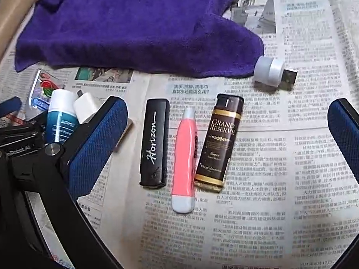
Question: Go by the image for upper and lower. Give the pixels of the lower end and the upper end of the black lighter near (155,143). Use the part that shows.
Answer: (153,188) and (158,97)

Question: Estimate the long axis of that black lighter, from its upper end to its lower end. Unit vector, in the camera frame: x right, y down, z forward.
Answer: (-0.04, 0.96, -0.27)

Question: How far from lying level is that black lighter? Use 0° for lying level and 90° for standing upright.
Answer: 0 degrees

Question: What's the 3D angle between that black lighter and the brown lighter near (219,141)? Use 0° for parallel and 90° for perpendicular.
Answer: 19 degrees

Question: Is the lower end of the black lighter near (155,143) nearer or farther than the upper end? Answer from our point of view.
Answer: nearer

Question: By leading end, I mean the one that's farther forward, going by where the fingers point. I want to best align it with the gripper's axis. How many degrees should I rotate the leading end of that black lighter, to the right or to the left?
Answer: turn it right by 4 degrees

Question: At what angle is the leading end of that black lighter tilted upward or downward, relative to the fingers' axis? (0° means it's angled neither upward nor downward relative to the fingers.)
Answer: up by 34 degrees

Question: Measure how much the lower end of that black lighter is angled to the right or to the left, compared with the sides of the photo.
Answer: left by 3 degrees

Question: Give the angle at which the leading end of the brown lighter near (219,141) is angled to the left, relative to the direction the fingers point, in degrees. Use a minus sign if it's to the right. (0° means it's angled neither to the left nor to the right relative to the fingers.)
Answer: -19

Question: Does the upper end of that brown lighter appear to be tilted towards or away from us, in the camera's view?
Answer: away

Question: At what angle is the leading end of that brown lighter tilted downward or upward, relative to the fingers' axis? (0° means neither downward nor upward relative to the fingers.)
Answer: up by 38 degrees

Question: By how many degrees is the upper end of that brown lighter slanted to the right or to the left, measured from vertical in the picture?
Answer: right by 17 degrees

